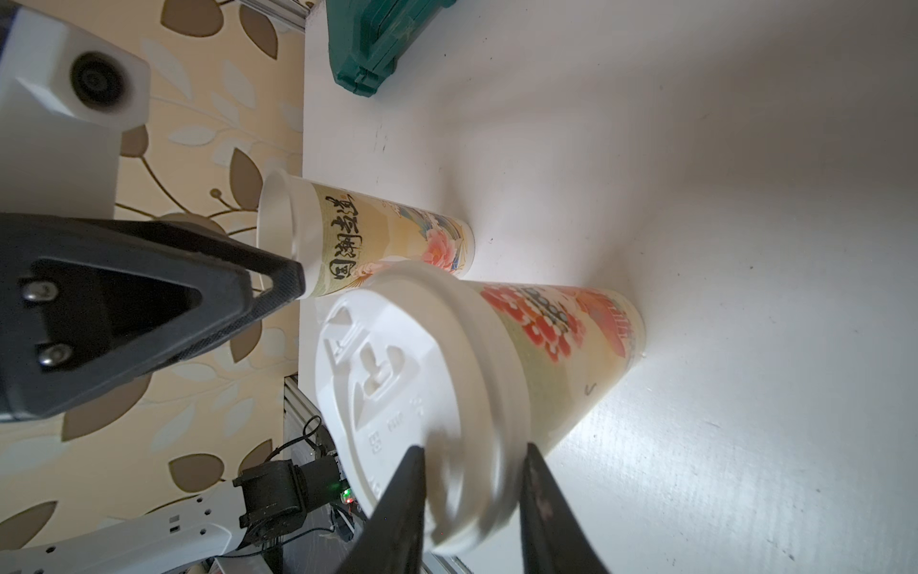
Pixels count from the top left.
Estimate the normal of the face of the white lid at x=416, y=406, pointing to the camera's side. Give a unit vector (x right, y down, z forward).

x=-0.67, y=0.11, z=-0.73

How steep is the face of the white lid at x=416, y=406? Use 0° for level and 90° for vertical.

6°

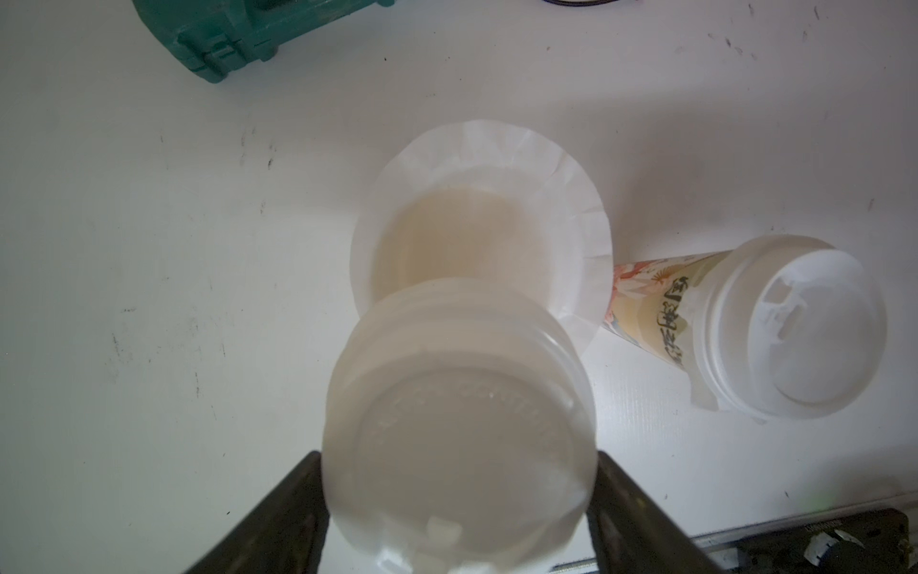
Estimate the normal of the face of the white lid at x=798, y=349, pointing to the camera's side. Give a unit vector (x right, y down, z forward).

x=0.05, y=0.18, z=-0.98

